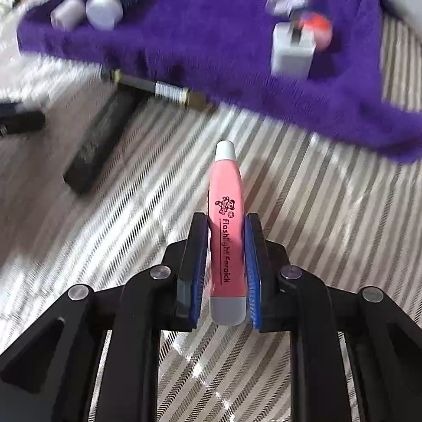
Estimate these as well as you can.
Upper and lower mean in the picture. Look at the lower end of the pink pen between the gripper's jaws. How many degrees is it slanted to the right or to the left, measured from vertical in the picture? 2 degrees right
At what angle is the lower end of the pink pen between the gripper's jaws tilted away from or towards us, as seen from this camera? 10 degrees towards
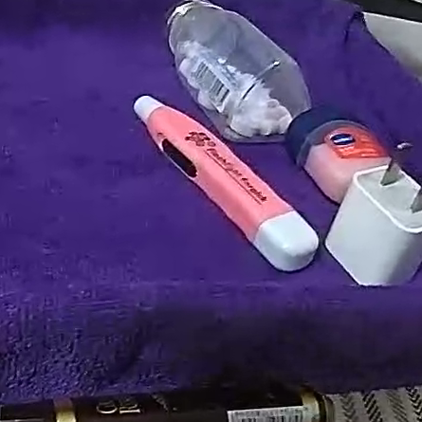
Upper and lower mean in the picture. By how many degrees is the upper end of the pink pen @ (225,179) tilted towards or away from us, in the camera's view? 34 degrees away
